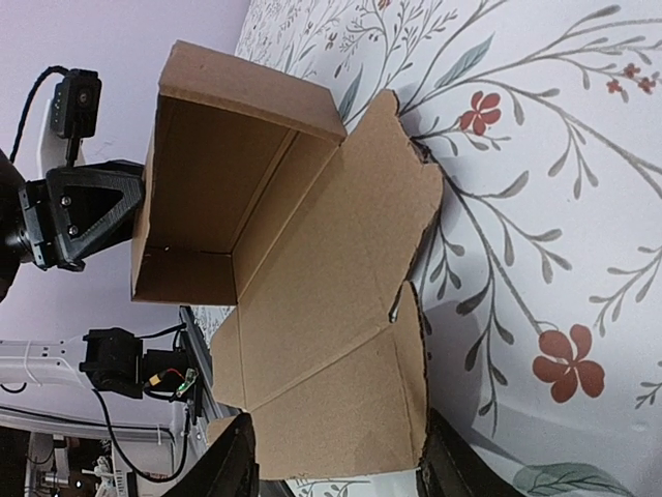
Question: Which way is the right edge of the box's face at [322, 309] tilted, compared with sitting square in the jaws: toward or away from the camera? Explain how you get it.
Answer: Normal (right, down, forward): [-0.85, -0.14, -0.51]
Line between the fingertips: [1.00, -0.02, -0.01]
Result: toward

